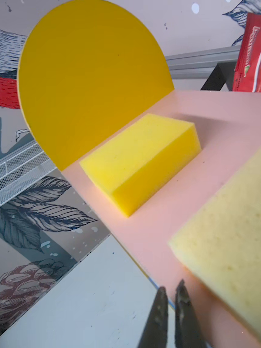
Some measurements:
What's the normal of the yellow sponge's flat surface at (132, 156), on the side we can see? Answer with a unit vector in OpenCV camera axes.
(-0.43, -0.73, -0.54)
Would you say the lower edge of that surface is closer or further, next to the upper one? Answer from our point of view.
closer
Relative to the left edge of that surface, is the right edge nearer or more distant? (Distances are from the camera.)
nearer
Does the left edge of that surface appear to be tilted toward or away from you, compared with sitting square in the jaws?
away
